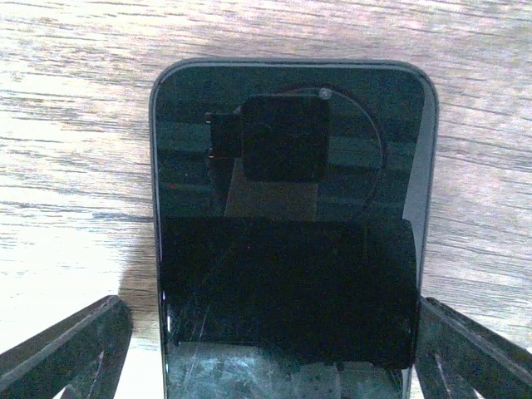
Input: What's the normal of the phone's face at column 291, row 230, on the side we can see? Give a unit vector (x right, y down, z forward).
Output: [0.01, 0.13, -0.99]
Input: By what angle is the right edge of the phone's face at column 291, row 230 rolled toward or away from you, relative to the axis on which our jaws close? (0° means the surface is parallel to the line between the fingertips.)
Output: Away by 1 degree.
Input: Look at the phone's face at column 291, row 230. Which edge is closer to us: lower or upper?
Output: Upper.
